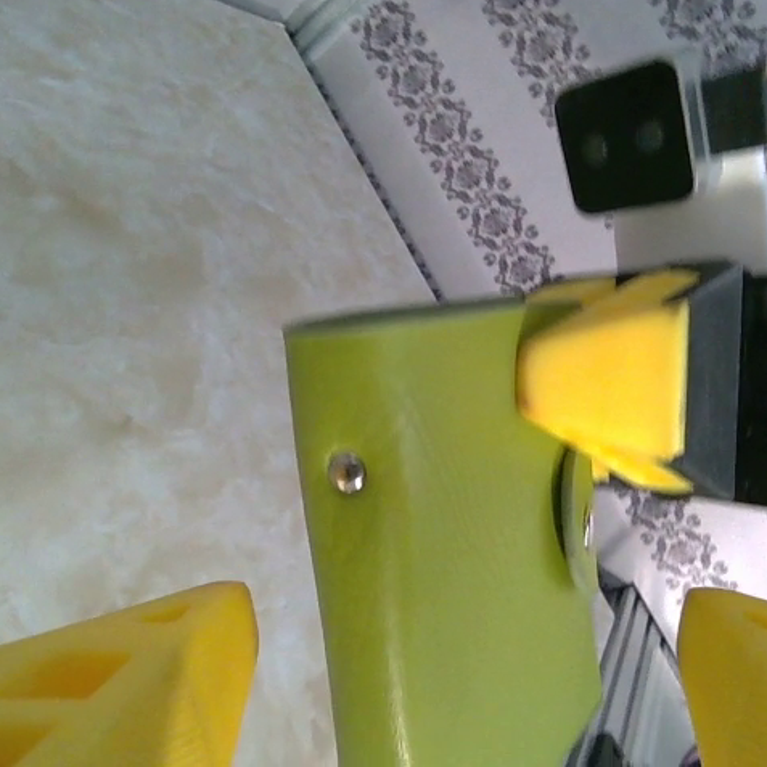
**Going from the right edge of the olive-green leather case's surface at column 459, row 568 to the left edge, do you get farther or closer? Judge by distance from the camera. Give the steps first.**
Normal (right, down, forward): x=0.71, y=-0.01, z=-0.70
Result: closer

